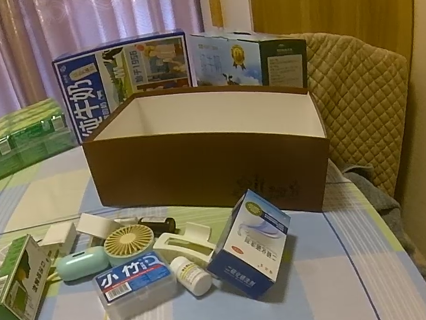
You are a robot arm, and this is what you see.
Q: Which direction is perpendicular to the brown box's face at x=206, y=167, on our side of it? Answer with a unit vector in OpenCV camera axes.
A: x=-0.14, y=0.46, z=-0.88
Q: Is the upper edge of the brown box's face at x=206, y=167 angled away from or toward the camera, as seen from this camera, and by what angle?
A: Toward by 29°
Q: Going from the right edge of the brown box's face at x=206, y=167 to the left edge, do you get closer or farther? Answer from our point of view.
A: Farther
